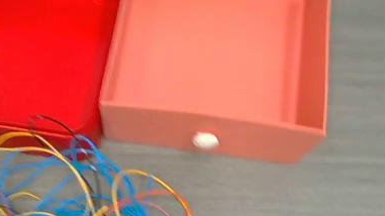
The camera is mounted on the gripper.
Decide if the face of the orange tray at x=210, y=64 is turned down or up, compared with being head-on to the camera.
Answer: up
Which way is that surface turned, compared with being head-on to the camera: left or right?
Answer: right
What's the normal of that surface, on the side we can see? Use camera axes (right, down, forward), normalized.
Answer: [0.14, -0.48, -0.86]
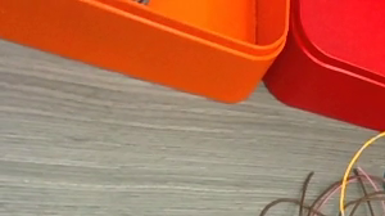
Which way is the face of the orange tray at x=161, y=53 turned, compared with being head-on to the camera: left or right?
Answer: left
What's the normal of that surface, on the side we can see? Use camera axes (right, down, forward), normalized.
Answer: [-0.08, 0.87, -0.49]
